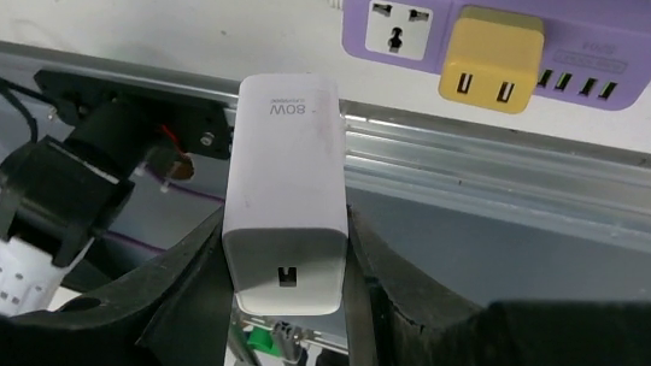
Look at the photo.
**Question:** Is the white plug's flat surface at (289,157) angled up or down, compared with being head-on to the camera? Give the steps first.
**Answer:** Normal (right, down, forward): x=-0.01, y=-0.56, z=-0.83
Result: up

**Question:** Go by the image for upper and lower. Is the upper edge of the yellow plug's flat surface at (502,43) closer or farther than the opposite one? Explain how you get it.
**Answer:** Normal (right, down, forward): x=0.00, y=-0.57, z=-0.82
Result: farther

